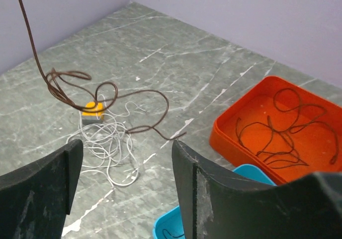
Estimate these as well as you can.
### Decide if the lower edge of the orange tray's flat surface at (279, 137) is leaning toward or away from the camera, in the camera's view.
toward

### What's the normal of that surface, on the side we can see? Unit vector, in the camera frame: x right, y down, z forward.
x=0.01, y=-0.59, z=-0.81

